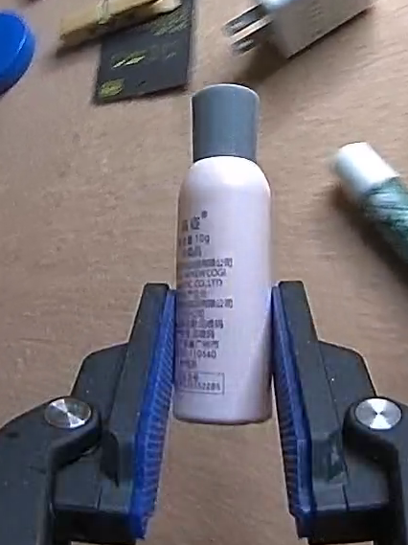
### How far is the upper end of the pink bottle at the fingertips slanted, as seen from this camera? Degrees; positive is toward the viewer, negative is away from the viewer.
-17

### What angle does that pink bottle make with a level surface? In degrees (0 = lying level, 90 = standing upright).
2°

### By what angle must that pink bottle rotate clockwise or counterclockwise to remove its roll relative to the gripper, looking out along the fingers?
Turn it CCW by 1°

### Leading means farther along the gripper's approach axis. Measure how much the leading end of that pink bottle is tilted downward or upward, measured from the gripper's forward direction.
Up by 49°

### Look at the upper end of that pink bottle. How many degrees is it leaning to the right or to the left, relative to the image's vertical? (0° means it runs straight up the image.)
Right by 1°

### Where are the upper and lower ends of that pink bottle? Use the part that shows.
x=225, y=84 and x=218, y=424

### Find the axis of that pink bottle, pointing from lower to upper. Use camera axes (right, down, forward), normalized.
x=0.03, y=-0.97, z=0.24

